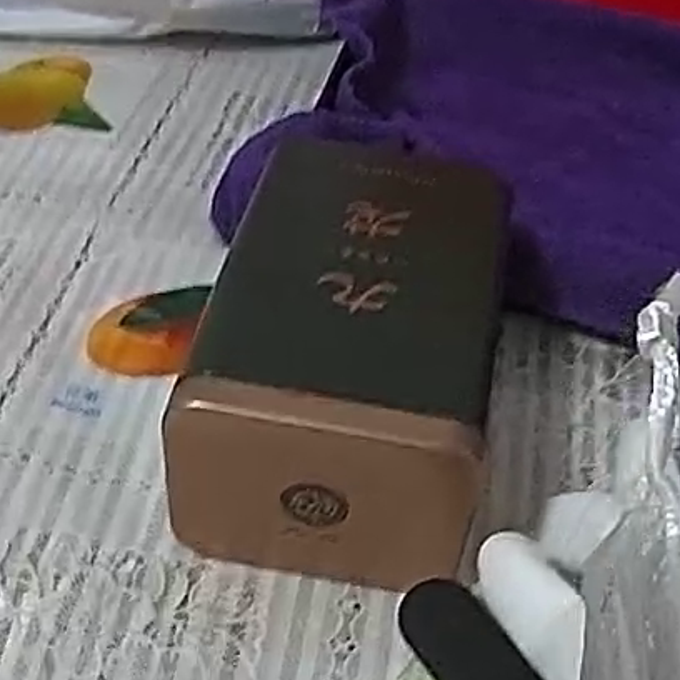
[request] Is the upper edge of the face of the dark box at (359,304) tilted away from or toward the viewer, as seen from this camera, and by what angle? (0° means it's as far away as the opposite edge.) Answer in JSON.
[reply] {"direction": "away", "degrees": 48}
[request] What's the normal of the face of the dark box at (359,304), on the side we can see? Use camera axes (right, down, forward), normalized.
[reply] (0.07, -0.71, -0.70)
